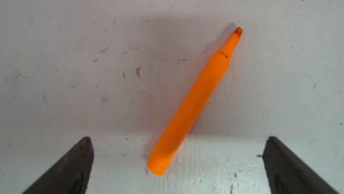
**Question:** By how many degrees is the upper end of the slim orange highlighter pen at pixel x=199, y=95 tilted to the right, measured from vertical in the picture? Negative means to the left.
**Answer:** 32

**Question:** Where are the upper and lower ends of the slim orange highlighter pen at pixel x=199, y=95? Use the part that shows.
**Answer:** x=241, y=28 and x=151, y=171

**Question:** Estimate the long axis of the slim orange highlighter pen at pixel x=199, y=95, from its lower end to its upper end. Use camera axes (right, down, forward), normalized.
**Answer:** x=0.57, y=-0.81, z=-0.16

